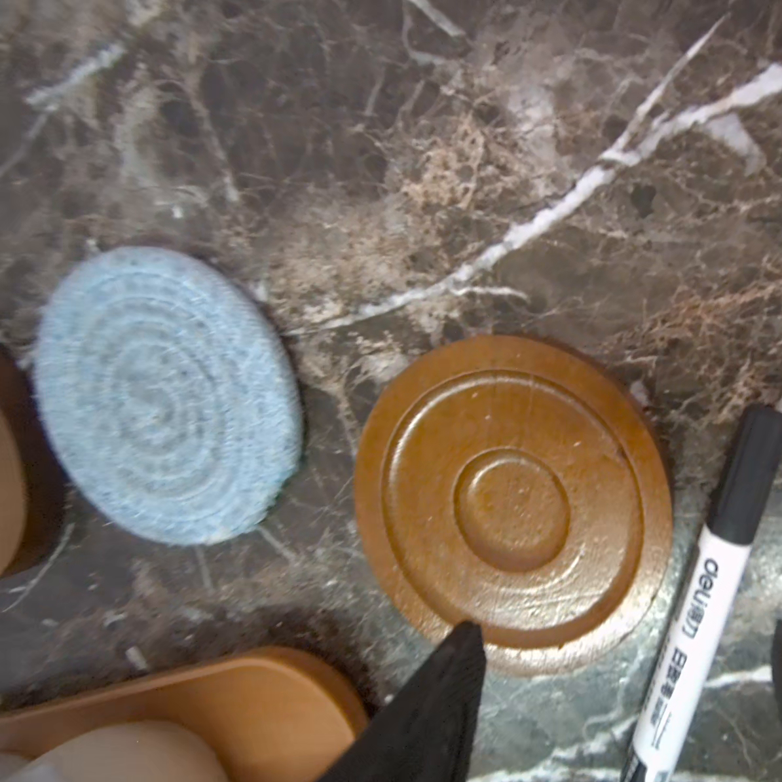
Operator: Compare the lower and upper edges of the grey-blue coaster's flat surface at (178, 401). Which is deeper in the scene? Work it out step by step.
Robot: Normal (right, down, forward): x=-0.58, y=0.17, z=-0.80
Result: Lower.
